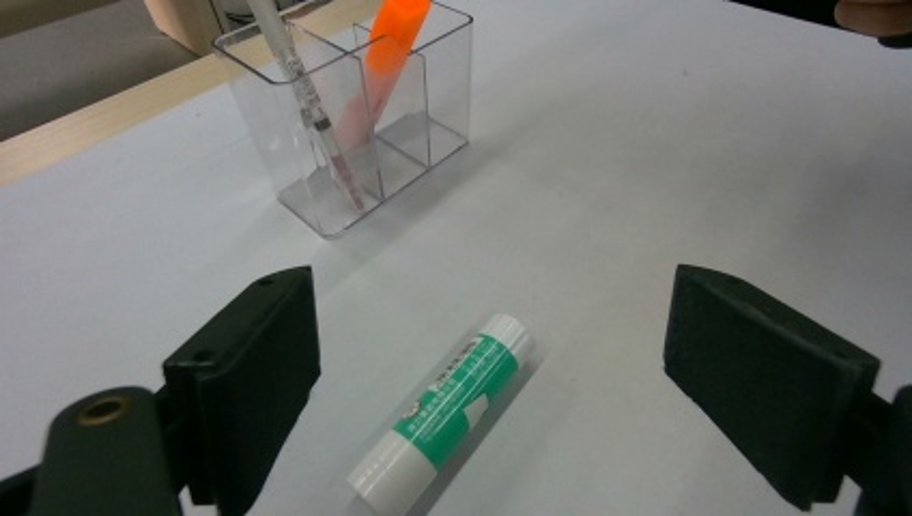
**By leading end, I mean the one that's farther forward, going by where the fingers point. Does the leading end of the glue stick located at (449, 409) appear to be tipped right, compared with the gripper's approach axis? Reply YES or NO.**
YES

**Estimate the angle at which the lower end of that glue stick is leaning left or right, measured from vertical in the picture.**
40 deg left

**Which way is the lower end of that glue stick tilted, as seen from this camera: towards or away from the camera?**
towards

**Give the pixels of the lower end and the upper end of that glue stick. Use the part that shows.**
(369, 504) and (520, 324)

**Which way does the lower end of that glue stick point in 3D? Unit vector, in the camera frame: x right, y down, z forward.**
[-0.63, 0.61, -0.48]

